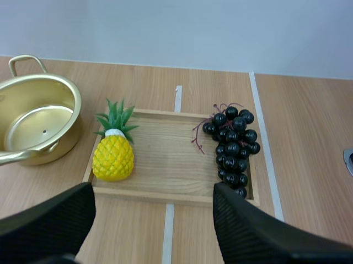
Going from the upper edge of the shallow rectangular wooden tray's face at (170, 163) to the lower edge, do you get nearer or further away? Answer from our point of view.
nearer
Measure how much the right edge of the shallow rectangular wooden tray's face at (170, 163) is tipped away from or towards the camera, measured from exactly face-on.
0 degrees
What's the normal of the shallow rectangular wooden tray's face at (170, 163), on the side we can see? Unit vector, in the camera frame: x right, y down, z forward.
x=0.03, y=-0.54, z=-0.84
